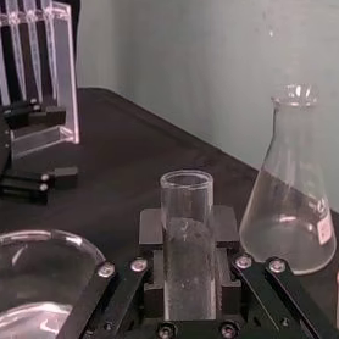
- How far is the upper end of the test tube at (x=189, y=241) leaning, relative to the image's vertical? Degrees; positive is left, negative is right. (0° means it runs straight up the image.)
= 3
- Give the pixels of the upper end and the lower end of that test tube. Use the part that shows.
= (x=185, y=170) and (x=193, y=319)
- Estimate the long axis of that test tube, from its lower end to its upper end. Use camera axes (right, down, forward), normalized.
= [-0.05, -1.00, -0.03]
